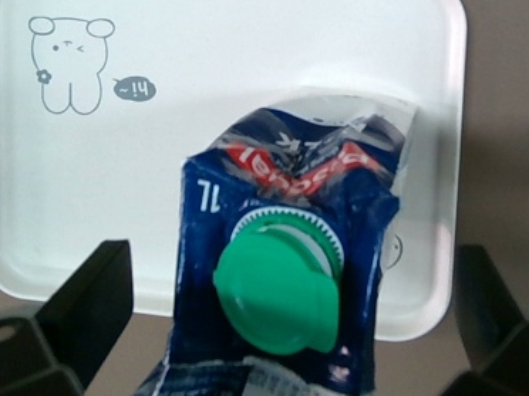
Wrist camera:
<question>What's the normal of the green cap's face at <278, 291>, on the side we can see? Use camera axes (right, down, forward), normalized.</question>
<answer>[-0.33, 0.30, -0.90]</answer>
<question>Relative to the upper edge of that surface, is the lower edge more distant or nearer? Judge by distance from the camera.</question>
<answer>More distant</answer>
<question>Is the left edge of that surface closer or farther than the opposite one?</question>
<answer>Farther</answer>
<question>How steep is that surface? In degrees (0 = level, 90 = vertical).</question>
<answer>5°</answer>
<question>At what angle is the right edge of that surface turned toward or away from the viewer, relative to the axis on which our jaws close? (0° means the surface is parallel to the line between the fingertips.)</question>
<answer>12° toward the viewer</answer>
